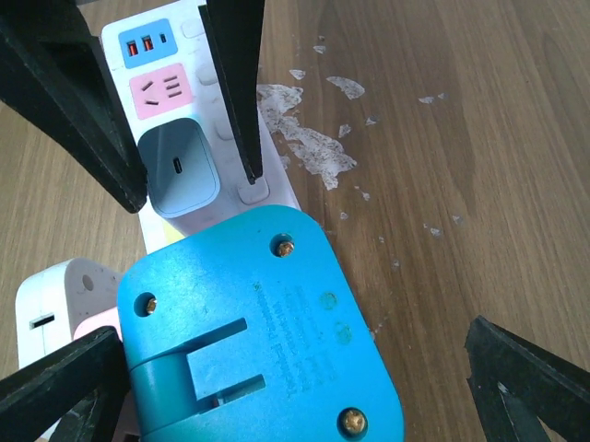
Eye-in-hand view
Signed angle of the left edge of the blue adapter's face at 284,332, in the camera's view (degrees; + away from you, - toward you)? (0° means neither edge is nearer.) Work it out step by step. Normal (right, down, forward): x=-0.20, y=-0.36, z=-0.91
Result: 13
